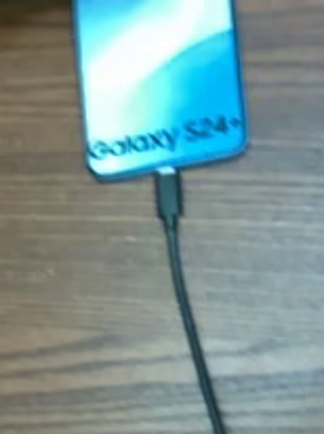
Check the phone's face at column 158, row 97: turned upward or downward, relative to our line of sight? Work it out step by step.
Normal (right, down, forward): (-0.19, -0.24, -0.95)
Result: Up.
